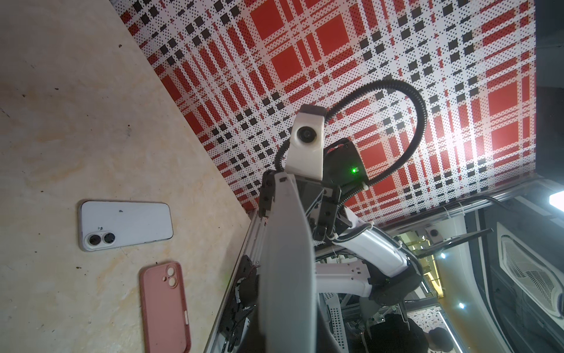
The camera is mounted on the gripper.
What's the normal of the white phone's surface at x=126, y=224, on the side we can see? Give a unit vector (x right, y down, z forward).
(0.88, -0.38, -0.28)
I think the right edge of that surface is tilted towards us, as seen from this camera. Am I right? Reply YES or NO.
NO
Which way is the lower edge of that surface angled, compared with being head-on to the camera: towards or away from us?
towards
